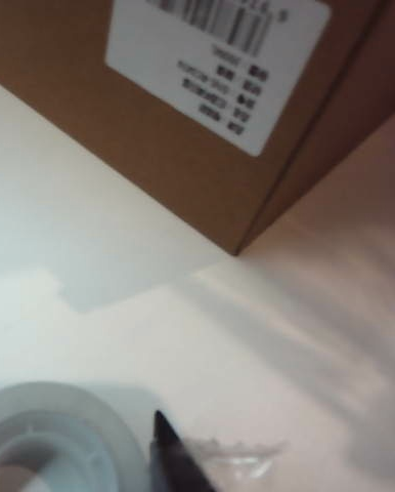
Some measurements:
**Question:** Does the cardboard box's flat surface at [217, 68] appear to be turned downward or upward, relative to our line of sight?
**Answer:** downward

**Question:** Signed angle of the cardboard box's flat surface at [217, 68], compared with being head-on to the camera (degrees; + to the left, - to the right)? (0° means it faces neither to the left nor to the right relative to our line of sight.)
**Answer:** 33

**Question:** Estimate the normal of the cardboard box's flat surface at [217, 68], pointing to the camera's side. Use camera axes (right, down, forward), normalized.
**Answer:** x=-0.56, y=0.49, z=-0.66

